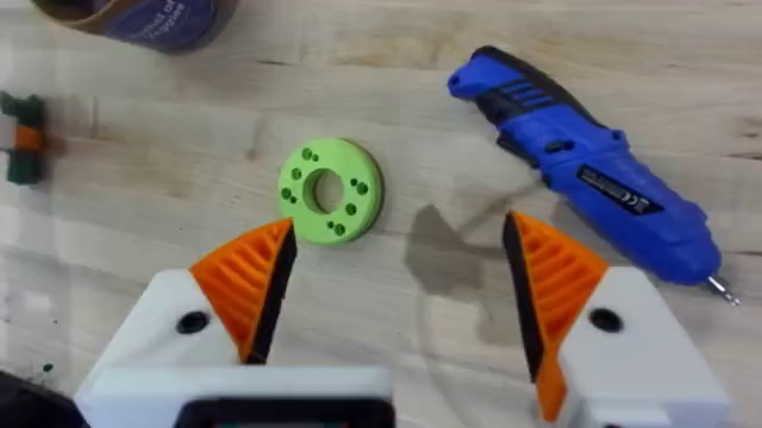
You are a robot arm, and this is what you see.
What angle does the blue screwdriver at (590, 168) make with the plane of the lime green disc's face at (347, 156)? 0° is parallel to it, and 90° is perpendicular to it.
0°.
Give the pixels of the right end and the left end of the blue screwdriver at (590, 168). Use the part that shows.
(736, 305) and (469, 55)
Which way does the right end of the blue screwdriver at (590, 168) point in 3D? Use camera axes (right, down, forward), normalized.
x=0.65, y=0.73, z=-0.22
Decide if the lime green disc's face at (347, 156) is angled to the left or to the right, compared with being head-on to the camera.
Left.
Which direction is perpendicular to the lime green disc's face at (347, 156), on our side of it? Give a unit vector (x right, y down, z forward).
x=-0.34, y=0.00, z=-0.94
